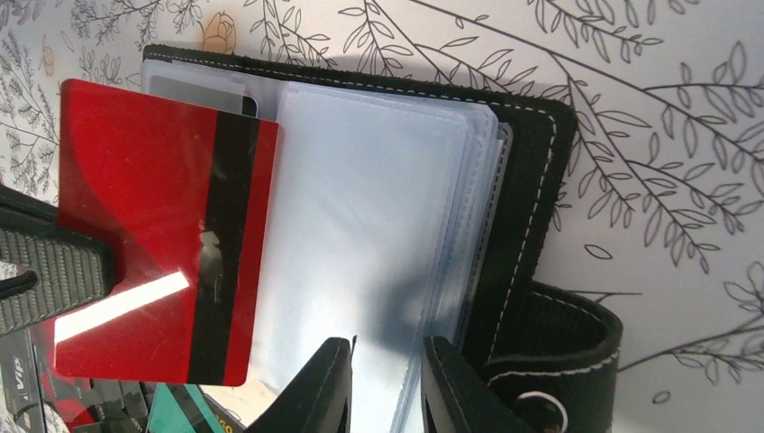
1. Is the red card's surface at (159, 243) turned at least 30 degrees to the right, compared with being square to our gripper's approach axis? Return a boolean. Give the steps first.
Normal (right, down, forward): x=0.21, y=0.26, z=-0.94
Fingers: x=0.03, y=-0.42, z=0.91
Result: False
